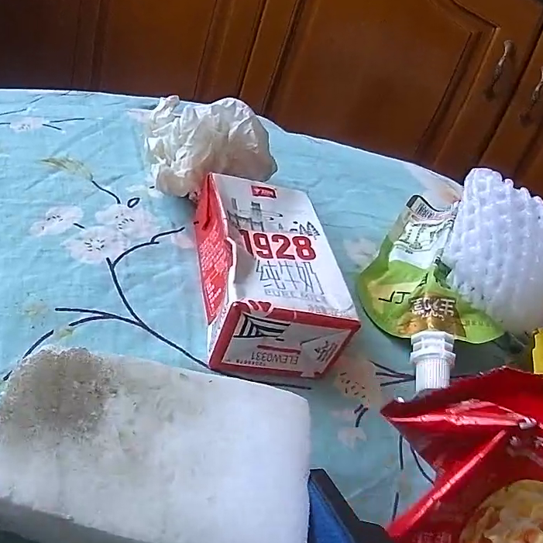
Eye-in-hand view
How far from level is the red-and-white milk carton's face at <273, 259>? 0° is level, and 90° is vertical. 3 degrees.
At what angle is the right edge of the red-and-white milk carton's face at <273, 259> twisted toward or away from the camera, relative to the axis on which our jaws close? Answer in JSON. {"direction": "away", "degrees": 5}
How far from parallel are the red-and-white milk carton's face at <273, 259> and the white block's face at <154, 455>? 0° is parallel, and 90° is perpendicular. 3 degrees.
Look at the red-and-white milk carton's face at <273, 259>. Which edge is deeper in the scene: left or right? Right.
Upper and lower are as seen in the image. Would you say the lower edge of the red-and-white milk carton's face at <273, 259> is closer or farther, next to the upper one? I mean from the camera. Closer.
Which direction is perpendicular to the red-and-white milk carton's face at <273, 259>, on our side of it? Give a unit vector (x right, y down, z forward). x=0.30, y=-0.74, z=-0.60
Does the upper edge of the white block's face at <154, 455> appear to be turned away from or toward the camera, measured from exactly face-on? Away.
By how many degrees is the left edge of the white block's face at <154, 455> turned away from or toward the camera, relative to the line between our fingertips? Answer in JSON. {"direction": "toward", "degrees": 3}
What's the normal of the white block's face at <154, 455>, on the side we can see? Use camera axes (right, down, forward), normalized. x=0.27, y=-0.72, z=-0.64
